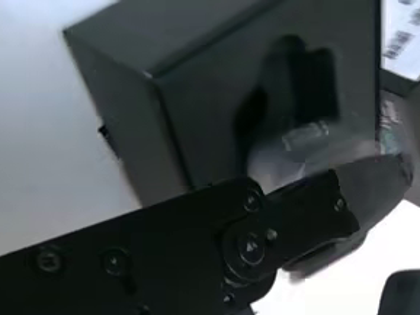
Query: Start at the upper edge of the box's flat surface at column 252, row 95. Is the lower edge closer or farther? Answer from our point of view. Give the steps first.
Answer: Normal (right, down, forward): (0.64, 0.39, -0.66)
Result: farther
